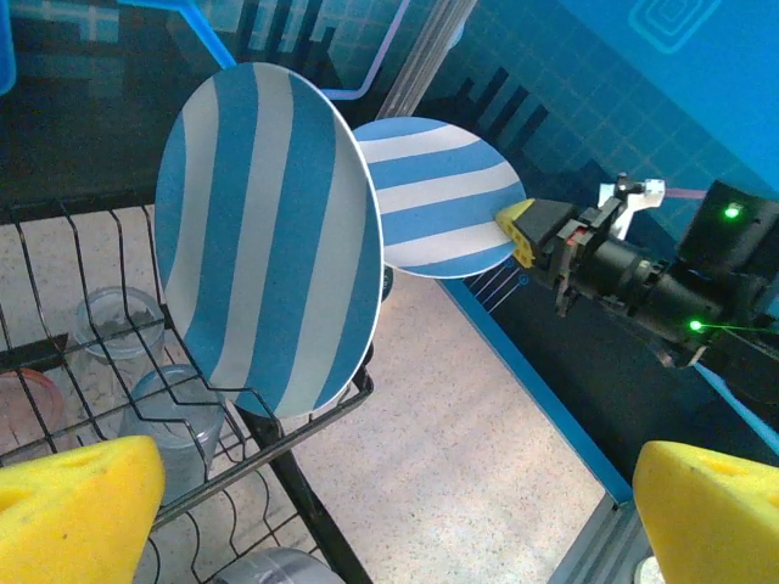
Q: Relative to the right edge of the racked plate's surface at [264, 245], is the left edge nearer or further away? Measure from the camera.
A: Further away.
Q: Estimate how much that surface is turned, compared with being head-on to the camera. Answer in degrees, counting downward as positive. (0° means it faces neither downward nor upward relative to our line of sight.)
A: 8
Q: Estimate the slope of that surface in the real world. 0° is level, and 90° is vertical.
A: 80 deg.
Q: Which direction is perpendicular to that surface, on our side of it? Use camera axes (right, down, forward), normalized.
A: x=-0.60, y=0.15, z=-0.79
